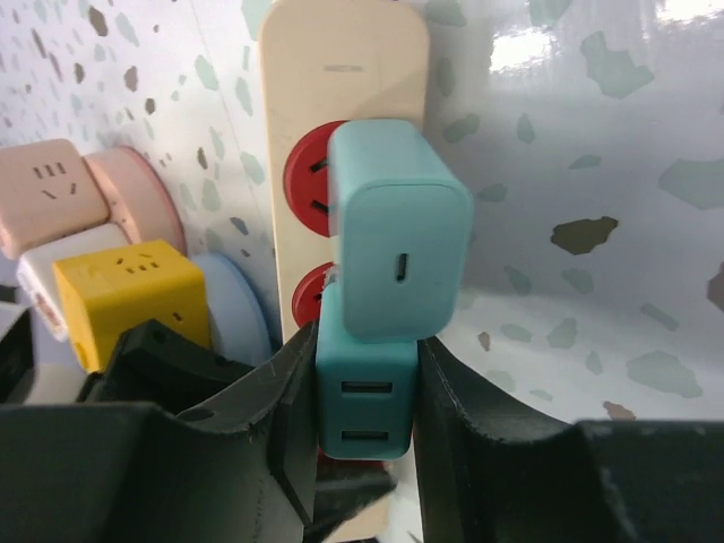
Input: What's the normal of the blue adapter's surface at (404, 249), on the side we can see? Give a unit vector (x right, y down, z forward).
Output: (0.02, 0.57, -0.82)
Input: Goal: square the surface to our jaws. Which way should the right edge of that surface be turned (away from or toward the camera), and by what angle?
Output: turn it 2 deg toward the camera
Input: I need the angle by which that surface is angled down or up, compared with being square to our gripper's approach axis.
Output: 14 deg up
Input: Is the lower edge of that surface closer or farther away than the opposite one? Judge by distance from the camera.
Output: farther away
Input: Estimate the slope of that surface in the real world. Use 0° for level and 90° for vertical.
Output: 41 deg
